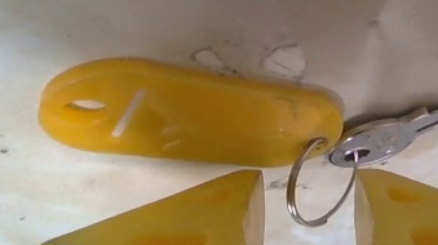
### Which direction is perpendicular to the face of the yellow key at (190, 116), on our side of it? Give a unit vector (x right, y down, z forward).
x=0.09, y=0.84, z=-0.53

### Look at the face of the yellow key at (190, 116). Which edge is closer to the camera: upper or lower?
upper

